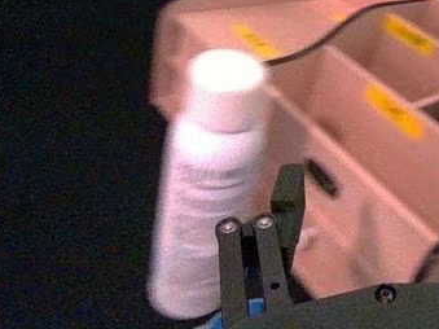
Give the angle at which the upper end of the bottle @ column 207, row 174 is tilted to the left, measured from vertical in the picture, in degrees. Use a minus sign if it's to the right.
-14

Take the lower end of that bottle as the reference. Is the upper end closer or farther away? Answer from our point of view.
closer

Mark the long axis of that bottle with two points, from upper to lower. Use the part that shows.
column 238, row 51 and column 170, row 317

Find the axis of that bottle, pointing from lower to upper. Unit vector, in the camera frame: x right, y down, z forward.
(0.17, -0.76, -0.62)

